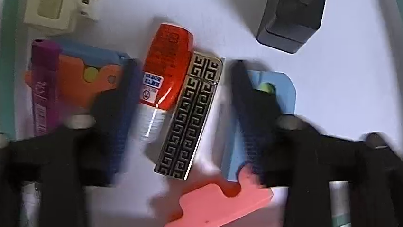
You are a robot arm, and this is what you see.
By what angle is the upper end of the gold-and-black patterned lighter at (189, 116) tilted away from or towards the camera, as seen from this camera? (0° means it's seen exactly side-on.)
4° towards the camera
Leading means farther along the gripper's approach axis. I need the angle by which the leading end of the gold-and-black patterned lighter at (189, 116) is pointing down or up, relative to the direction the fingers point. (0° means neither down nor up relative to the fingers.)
54° up
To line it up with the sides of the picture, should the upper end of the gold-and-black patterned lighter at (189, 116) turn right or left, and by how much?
turn it 18° left
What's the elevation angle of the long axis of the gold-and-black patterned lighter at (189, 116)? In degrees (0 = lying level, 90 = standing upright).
1°
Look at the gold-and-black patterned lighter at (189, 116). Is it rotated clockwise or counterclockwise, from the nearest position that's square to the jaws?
clockwise
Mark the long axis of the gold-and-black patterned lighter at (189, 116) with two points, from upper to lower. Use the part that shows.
(209, 54) and (169, 176)
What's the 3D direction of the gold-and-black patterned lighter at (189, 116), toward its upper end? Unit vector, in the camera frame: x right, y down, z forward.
[0.29, -0.96, -0.04]
